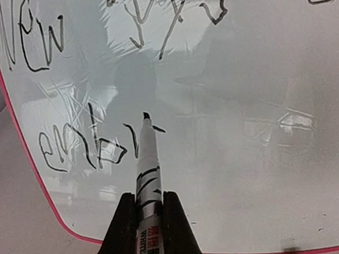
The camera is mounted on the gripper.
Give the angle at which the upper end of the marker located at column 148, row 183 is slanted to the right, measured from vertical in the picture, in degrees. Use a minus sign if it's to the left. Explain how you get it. Ends: upper column 148, row 112; lower column 148, row 253
Result: 0
